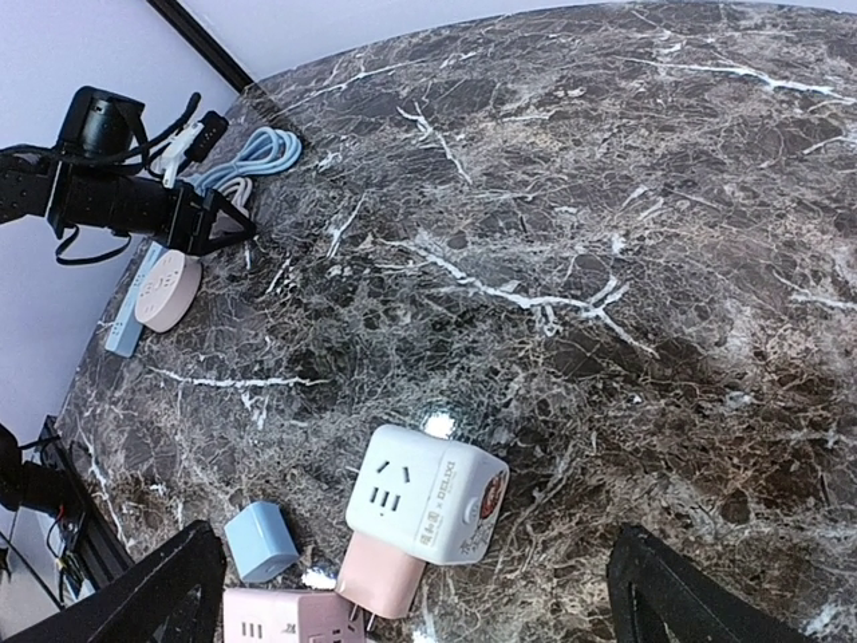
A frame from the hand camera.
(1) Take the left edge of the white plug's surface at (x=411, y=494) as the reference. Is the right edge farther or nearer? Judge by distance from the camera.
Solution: nearer
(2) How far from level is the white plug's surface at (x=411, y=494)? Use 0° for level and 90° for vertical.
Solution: 1°
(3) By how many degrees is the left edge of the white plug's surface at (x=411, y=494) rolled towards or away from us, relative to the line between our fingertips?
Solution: 28° away
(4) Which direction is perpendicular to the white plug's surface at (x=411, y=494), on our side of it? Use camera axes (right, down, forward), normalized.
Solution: [-0.45, -0.44, -0.77]
